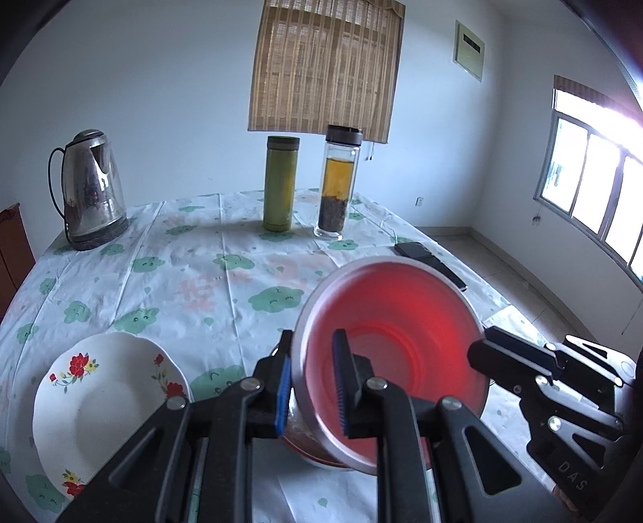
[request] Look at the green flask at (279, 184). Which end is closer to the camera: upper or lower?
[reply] upper
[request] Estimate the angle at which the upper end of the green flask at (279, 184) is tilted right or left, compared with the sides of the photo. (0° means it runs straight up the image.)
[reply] 4 degrees right
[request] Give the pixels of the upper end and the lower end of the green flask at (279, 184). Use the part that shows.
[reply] (283, 136) and (276, 232)
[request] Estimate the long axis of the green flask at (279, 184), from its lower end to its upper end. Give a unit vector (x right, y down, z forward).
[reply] [0.13, -0.85, -0.51]
